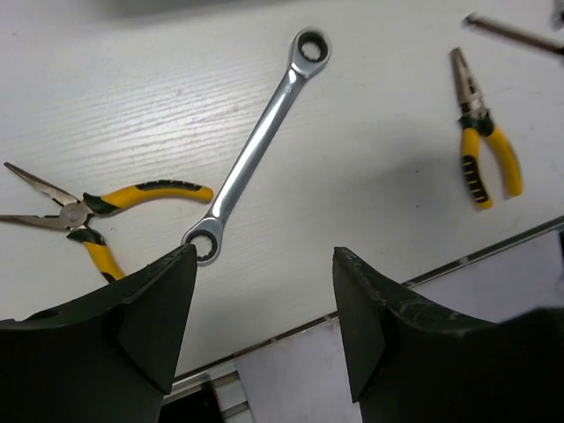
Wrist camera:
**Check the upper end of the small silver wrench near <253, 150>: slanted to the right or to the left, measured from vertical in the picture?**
Right.

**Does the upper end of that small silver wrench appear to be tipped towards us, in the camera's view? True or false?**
False.

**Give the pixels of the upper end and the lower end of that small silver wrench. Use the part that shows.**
<322, 32> and <190, 260>

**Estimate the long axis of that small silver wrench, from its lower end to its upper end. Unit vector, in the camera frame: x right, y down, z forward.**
x=0.48, y=-0.87, z=0.15

